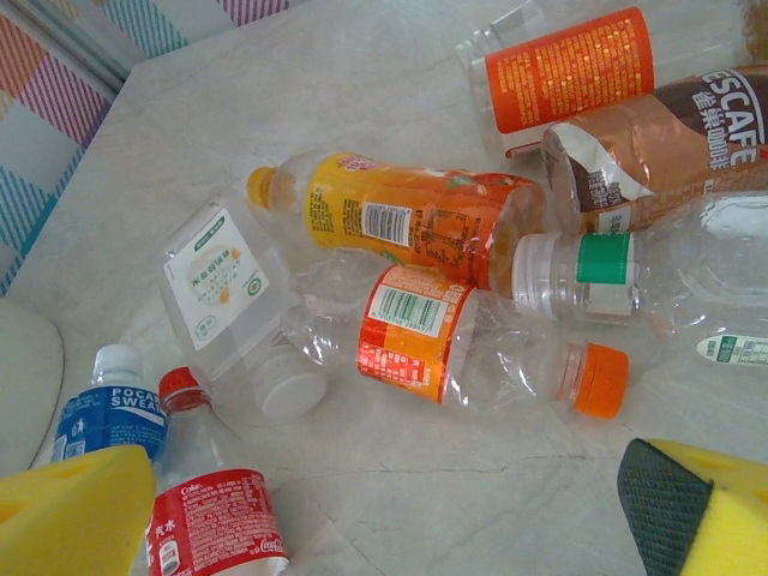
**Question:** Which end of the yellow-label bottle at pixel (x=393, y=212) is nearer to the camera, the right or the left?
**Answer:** right

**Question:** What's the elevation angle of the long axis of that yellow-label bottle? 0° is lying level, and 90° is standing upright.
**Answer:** 1 deg

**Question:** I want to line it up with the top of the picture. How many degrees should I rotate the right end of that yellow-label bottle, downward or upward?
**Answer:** turn it 12 deg up

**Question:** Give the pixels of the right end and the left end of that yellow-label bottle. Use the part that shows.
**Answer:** (x=537, y=243) and (x=249, y=183)

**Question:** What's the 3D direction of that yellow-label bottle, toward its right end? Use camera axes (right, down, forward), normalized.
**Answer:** [0.77, 0.26, -0.59]

